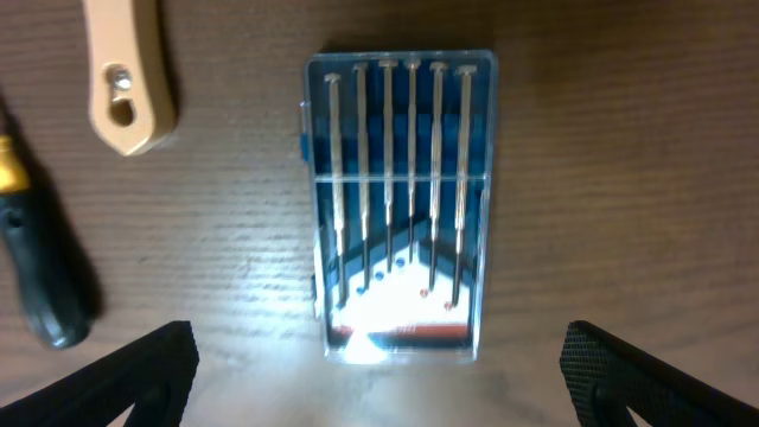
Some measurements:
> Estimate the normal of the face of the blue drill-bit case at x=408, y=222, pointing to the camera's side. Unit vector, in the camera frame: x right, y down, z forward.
(-0.03, 0.37, -0.93)
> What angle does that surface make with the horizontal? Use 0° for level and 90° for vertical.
4°
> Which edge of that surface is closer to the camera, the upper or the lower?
upper
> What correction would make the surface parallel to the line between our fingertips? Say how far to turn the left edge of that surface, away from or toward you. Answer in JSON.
{"turn": "toward", "degrees": 2}
